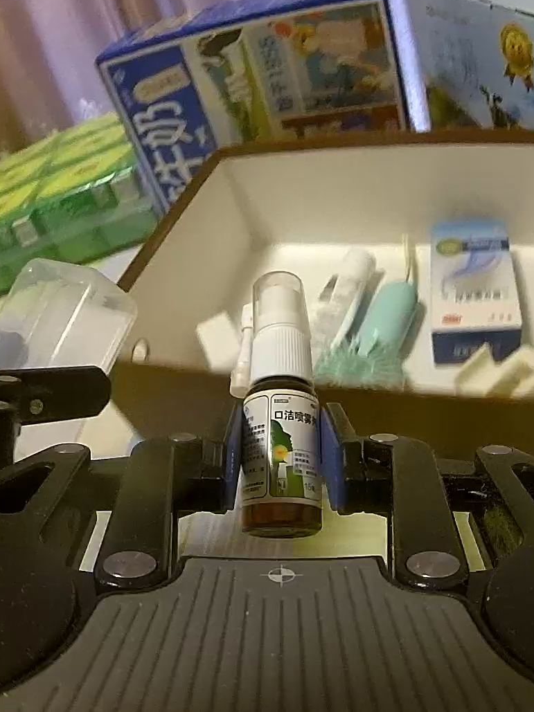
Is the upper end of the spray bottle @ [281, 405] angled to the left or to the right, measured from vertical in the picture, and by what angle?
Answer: To the left by 1°
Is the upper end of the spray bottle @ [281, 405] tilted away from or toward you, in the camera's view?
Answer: Away from me
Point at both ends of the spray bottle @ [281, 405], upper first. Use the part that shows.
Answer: [279, 271] and [282, 537]
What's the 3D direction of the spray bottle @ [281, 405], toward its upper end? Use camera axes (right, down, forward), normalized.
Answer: (0.01, -0.80, 0.60)
